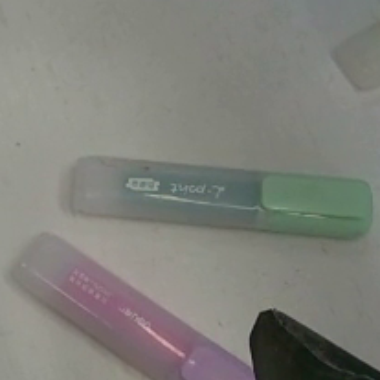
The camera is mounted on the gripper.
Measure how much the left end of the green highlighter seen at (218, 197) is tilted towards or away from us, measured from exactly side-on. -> 6 degrees towards
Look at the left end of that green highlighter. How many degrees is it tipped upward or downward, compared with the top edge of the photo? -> 6 degrees up
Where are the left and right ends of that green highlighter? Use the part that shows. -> (73, 183) and (373, 213)
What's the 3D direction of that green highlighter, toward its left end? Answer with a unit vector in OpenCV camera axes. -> (-0.99, -0.10, -0.06)
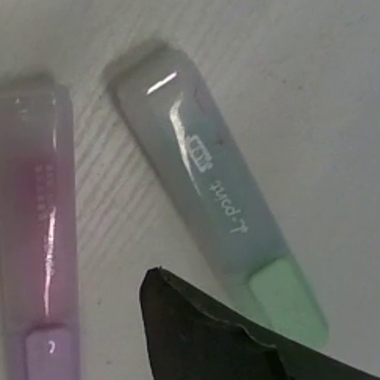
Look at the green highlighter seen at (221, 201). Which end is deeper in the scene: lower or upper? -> lower
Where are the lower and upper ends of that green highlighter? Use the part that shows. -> (304, 353) and (142, 59)
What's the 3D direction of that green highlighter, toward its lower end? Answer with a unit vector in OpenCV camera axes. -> (0.43, 0.78, 0.46)
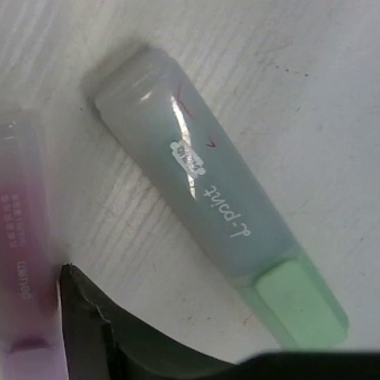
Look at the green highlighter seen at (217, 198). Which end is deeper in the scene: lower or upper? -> lower
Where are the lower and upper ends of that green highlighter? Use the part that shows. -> (324, 348) and (122, 66)
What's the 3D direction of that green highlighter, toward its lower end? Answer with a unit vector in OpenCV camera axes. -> (0.51, 0.73, 0.46)
